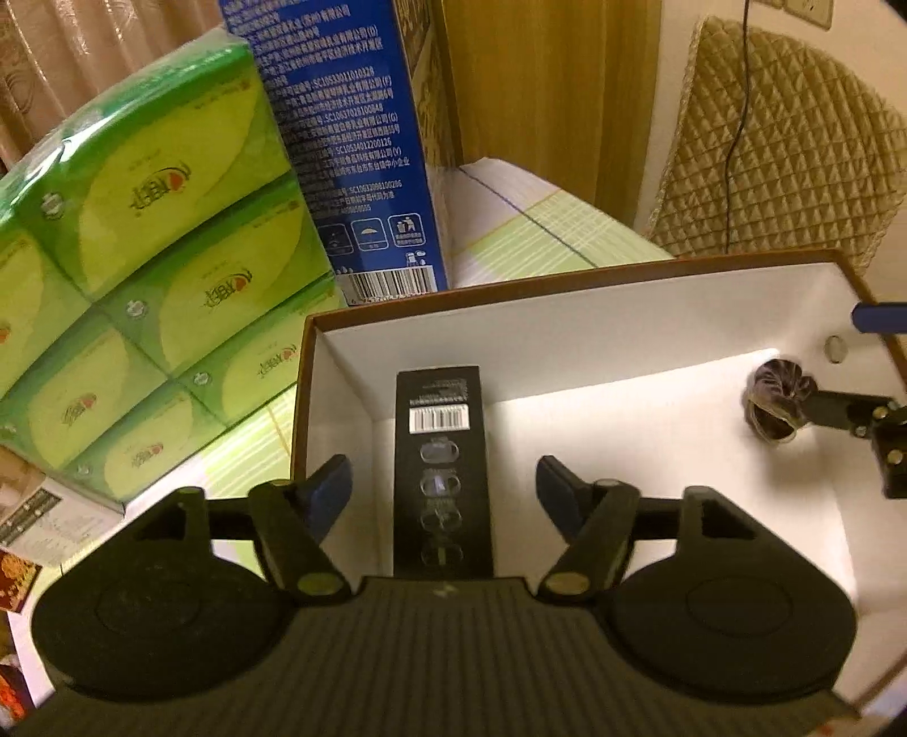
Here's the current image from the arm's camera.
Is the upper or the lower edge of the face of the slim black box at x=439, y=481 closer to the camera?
Lower
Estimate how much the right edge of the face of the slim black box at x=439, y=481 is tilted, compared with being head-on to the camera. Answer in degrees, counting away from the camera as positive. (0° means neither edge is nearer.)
-7
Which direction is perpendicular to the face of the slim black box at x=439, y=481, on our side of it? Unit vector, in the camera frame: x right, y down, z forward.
x=-0.09, y=-0.54, z=-0.84
